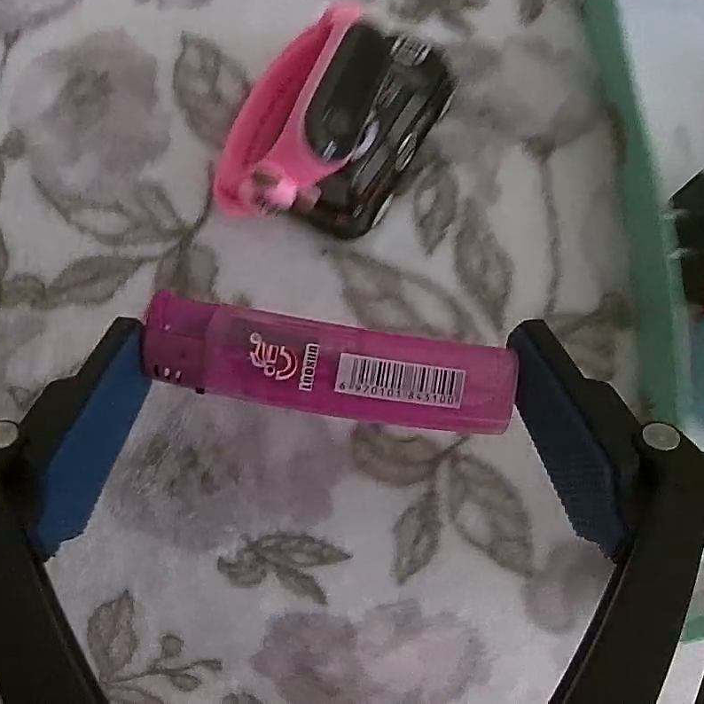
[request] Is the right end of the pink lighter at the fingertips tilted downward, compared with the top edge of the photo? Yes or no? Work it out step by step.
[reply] Ends: right <515, 397>; left <142, 331>
Result: yes
